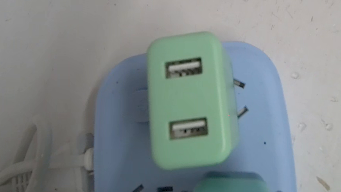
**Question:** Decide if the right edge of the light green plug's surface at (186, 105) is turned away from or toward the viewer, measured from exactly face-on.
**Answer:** toward the viewer

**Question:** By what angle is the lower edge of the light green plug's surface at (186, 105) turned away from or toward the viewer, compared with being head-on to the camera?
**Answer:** toward the viewer by 1 degree

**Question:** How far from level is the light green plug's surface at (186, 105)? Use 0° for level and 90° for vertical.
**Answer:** 2 degrees

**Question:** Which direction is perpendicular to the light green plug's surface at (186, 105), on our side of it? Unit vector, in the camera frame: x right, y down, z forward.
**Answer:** x=-0.32, y=-0.05, z=-0.95

